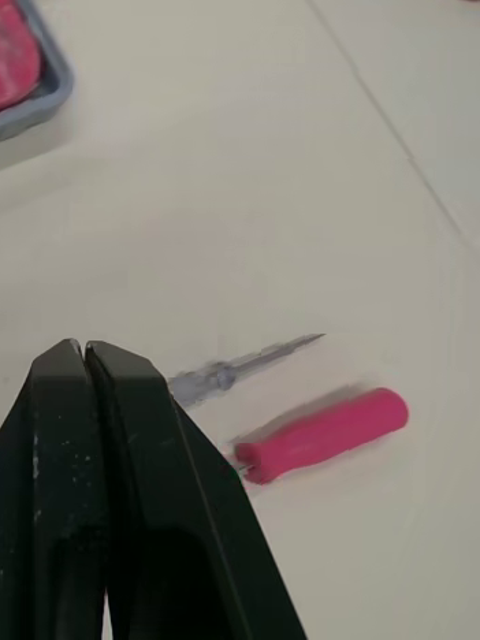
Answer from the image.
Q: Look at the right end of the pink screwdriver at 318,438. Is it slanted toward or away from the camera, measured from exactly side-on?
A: Away
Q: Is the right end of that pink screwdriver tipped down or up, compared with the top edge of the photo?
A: Up
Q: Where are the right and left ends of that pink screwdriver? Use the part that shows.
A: 405,403 and 239,470
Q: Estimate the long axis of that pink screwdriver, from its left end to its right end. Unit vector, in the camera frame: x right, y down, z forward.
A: x=0.79, y=-0.27, z=0.55
